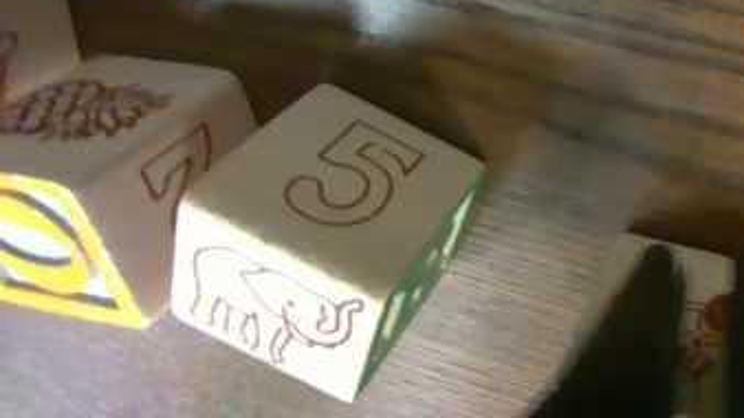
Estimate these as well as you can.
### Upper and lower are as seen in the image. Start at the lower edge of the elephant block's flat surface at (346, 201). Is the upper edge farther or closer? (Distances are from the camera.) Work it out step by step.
Normal (right, down, forward): (0.08, -0.58, -0.81)
Result: farther

